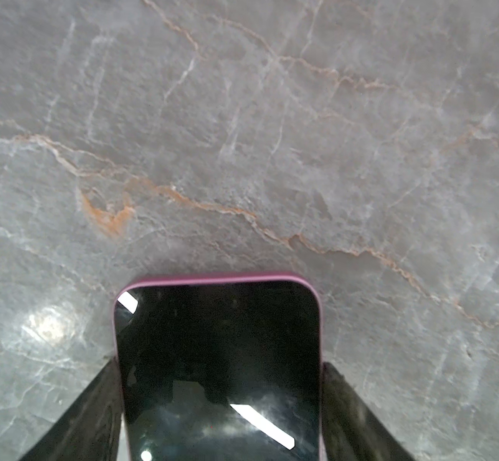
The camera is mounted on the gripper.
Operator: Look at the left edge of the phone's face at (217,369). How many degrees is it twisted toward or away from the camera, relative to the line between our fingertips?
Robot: 0°.
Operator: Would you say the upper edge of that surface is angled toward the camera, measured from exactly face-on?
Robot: Yes.
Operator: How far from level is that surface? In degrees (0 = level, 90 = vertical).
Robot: 6°.
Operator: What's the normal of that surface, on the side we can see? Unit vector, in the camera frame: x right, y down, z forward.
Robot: (0.12, 0.08, -0.99)
